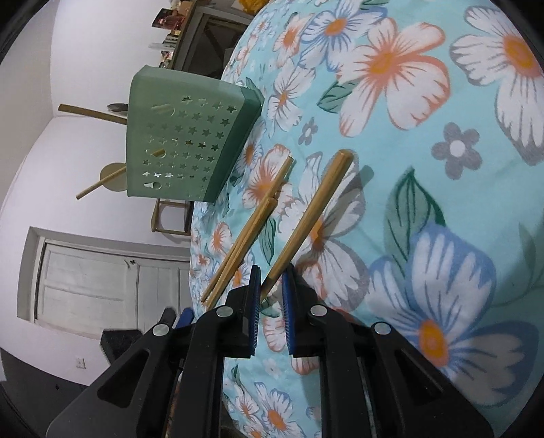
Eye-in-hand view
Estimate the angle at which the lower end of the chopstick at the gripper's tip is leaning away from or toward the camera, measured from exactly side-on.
32° away
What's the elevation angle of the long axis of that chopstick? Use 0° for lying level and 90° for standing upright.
2°
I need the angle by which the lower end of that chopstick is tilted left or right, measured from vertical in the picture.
32° left
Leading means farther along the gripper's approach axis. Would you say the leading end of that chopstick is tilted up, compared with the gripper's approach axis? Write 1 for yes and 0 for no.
0
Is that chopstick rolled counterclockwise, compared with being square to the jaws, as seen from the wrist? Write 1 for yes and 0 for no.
0
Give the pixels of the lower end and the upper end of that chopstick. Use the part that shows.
258,298 and 349,150
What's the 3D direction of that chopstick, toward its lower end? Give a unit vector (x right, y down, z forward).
x=-0.40, y=0.78, z=0.49
